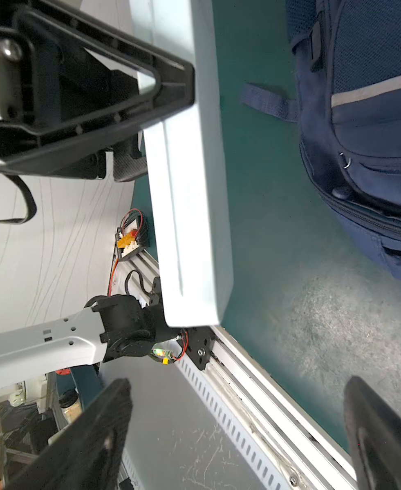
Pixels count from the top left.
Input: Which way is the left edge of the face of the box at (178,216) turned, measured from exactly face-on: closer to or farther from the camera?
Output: Farther
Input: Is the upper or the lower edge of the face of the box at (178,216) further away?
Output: Lower
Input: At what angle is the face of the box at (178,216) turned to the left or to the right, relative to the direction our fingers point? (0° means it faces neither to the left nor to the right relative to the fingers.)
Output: Left by 15 degrees
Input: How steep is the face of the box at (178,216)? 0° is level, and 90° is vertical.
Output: 32 degrees
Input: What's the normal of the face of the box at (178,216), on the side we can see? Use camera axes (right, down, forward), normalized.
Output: x=-0.36, y=0.23, z=-0.90
